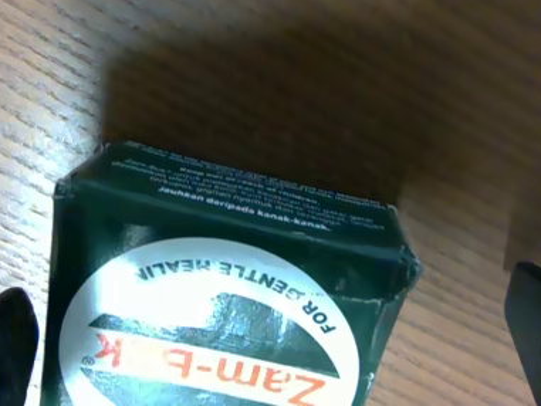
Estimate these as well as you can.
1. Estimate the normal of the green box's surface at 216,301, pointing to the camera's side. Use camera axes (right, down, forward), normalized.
(-0.02, 0.35, -0.93)
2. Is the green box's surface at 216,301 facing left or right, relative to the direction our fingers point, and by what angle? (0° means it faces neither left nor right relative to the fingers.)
2 degrees left
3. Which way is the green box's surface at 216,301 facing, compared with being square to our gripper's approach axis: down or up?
Up
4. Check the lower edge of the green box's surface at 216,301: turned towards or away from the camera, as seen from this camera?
Away
